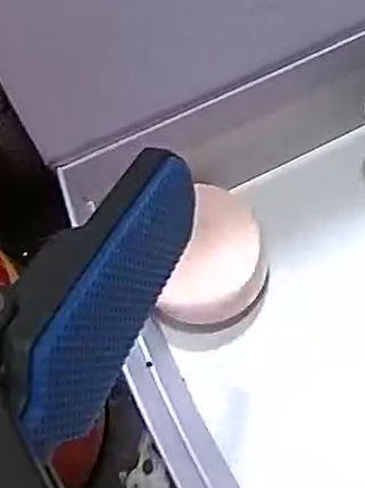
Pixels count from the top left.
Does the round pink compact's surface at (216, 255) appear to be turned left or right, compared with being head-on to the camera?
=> left
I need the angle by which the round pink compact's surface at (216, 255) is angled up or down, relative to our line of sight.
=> 21° up
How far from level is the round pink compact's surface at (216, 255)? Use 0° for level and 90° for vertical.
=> 1°
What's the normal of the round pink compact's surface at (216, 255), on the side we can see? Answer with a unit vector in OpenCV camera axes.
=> [-0.28, -0.37, -0.89]
